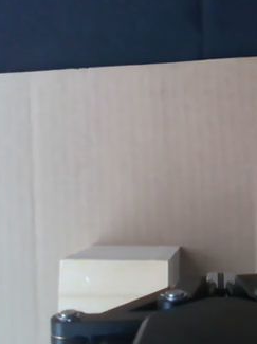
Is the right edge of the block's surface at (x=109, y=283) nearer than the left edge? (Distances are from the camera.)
Yes
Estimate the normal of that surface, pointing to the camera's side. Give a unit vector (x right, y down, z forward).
[-0.21, -0.03, -0.98]
